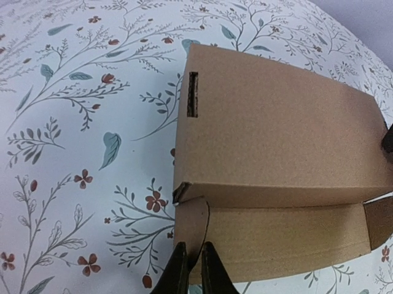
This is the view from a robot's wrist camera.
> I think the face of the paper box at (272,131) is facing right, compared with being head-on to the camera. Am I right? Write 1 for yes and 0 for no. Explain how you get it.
Normal (right, down, forward): x=0.16, y=-0.41, z=-0.90
Result: 1
